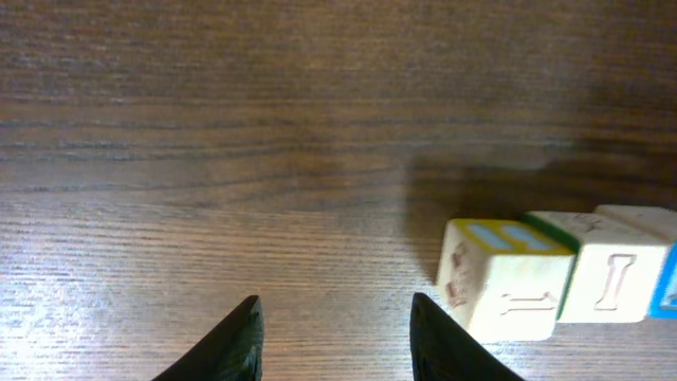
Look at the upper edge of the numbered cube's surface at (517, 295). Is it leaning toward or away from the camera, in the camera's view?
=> toward
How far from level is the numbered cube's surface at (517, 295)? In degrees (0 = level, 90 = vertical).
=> 1 degree
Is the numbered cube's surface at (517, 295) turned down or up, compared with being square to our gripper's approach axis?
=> up
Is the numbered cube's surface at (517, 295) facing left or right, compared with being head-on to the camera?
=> right
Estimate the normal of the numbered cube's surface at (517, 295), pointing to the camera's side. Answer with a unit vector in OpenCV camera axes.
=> x=0.09, y=0.26, z=-0.96
